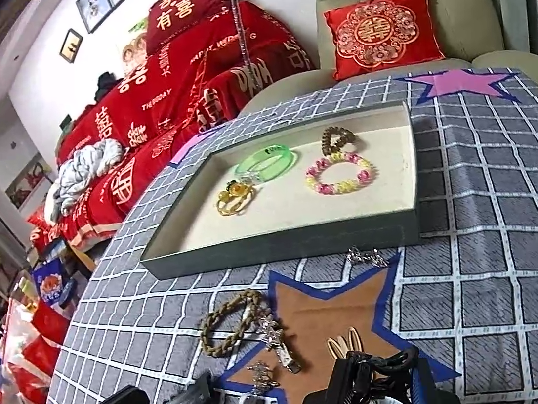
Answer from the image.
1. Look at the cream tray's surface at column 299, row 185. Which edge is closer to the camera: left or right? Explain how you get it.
Normal (right, down, forward): [-0.44, -0.74, -0.51]
Result: right
